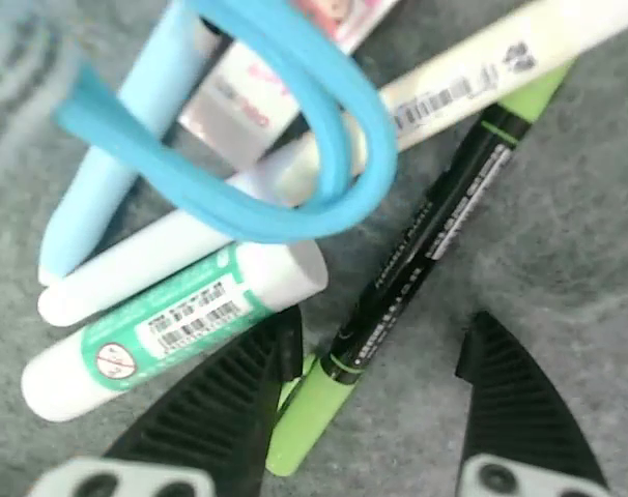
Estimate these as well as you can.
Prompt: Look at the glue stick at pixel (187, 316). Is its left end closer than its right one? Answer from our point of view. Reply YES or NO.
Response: NO

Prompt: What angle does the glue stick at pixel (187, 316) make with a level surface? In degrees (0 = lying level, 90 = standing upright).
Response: 0°.

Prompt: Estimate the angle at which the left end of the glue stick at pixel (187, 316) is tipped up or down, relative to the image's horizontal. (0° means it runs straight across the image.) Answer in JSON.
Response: {"direction": "down", "degrees": 28}

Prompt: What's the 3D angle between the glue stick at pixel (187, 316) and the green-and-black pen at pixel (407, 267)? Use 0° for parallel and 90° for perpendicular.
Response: 31°.

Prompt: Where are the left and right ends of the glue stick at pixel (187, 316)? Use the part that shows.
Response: (25, 400) and (318, 247)

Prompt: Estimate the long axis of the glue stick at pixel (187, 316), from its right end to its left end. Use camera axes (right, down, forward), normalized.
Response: x=-0.84, y=0.44, z=0.32

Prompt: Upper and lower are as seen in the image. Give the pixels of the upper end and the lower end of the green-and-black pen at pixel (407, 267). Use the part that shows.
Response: (548, 53) and (272, 472)

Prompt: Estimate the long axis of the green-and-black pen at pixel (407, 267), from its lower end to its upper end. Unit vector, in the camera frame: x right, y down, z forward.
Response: x=0.45, y=-0.81, z=-0.39

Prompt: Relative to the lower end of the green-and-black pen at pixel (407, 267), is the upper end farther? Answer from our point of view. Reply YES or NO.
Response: NO

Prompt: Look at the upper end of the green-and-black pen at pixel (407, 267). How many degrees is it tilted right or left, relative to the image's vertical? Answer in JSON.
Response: {"direction": "right", "degrees": 33}

